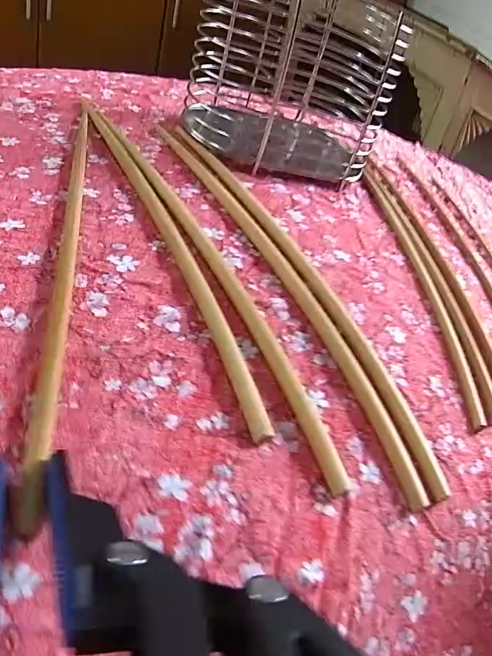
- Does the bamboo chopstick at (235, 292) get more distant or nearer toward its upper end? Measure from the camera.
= more distant
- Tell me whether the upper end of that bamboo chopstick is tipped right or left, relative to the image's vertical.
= left
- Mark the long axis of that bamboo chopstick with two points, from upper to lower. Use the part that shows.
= (95, 107) and (344, 495)
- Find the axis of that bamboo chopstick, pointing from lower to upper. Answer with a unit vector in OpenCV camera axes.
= x=-0.47, y=-0.75, z=0.47
